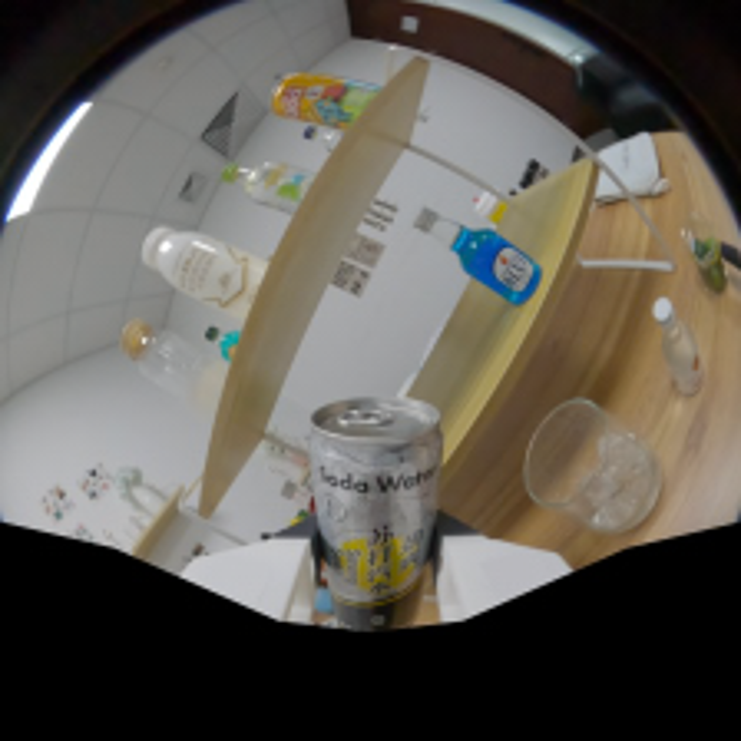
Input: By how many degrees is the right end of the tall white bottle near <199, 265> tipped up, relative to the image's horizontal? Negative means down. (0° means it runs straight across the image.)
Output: -25
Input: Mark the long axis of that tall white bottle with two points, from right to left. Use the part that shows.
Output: <257, 292> and <145, 240>
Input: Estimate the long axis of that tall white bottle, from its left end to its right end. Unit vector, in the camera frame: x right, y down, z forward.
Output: (0.89, 0.45, 0.05)
